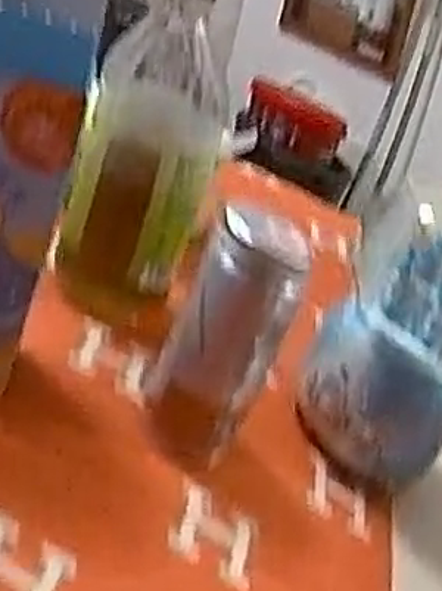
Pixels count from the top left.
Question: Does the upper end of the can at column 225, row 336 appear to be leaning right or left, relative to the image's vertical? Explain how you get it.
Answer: Ends: upper column 271, row 213; lower column 172, row 456
Result: right

